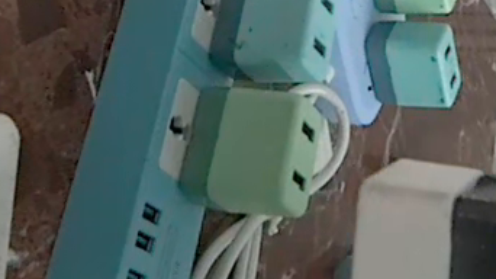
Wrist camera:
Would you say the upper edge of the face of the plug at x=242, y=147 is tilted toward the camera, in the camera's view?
No.
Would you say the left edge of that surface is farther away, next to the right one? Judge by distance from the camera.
Yes.
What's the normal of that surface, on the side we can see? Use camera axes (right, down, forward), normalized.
x=-0.41, y=-0.29, z=-0.87
